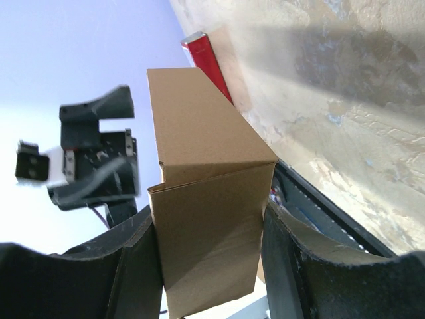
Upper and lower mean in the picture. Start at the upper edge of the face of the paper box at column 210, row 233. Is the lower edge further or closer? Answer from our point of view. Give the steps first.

Normal (right, down, forward): (0.25, 0.49, -0.83)
Result: Further.

